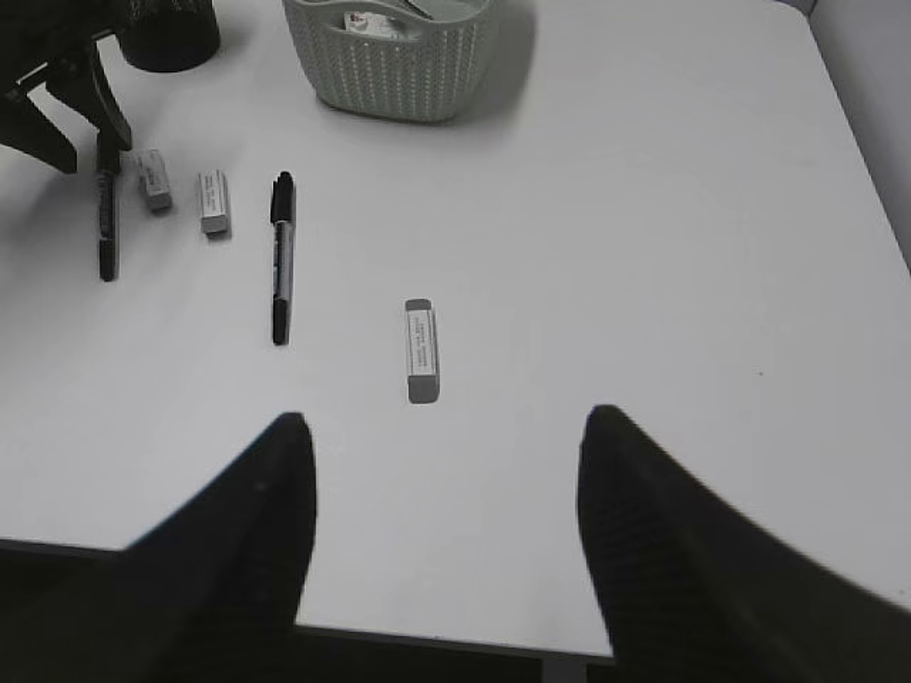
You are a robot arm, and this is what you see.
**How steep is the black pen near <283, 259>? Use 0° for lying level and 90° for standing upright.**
0°

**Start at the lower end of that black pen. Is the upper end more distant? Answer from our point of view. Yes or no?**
Yes

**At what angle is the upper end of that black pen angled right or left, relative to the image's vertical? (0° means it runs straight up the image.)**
Right by 1°

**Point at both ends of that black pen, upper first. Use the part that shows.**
<285, 172> and <281, 345>

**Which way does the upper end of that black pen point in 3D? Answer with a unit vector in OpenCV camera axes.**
x=-0.13, y=-0.82, z=0.56

